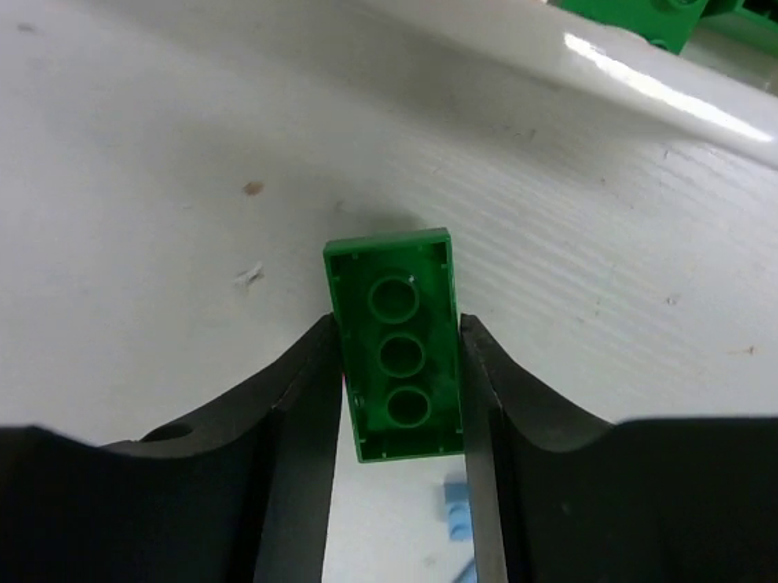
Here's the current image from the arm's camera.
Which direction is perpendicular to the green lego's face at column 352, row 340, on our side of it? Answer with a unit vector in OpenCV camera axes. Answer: [-0.04, 0.32, -0.95]
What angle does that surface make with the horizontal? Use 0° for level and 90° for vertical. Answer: 2 degrees
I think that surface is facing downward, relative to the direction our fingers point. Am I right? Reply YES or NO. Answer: NO
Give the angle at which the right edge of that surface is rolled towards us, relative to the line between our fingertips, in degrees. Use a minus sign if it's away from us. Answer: -1
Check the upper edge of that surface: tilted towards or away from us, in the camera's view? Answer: towards
